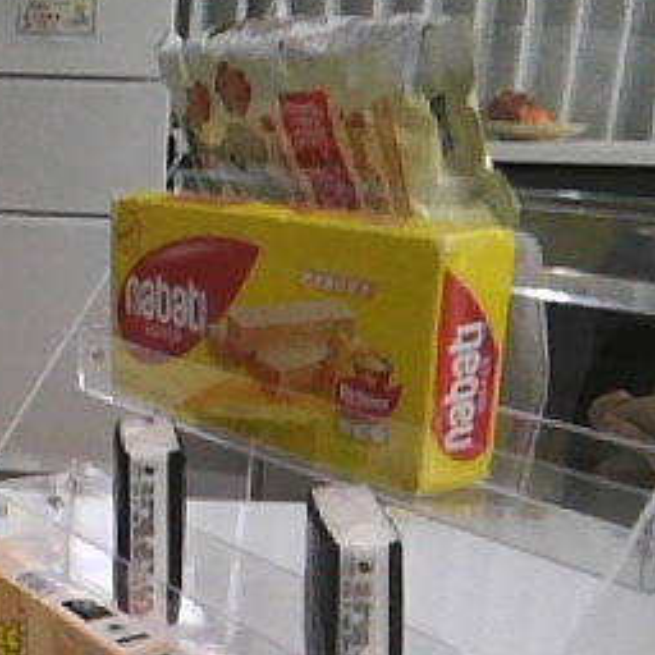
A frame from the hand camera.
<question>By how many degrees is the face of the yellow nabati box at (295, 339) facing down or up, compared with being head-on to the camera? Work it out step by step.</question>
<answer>Normal (right, down, forward): (-0.72, 0.10, -0.69)
Result: Down by 9°</answer>
